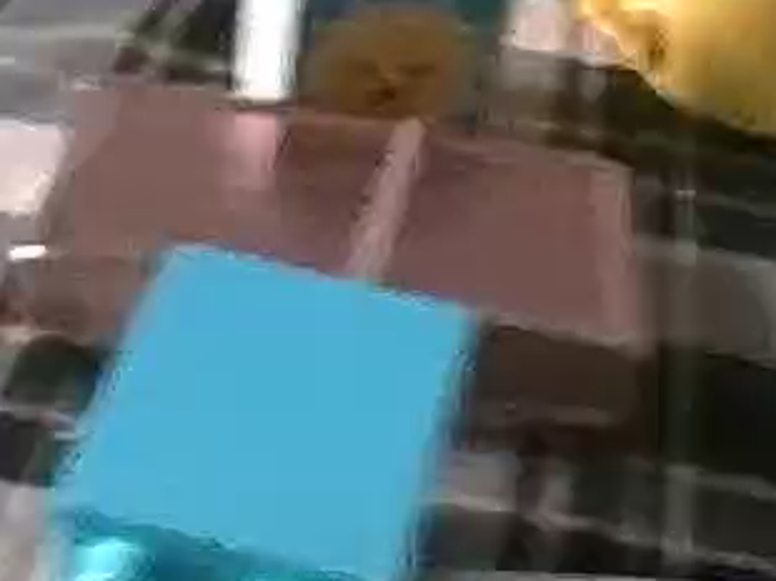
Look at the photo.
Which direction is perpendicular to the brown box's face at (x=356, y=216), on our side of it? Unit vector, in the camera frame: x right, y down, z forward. (0.15, -0.76, -0.63)
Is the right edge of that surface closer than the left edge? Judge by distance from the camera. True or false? False
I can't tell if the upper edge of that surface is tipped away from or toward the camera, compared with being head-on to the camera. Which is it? Away from the camera
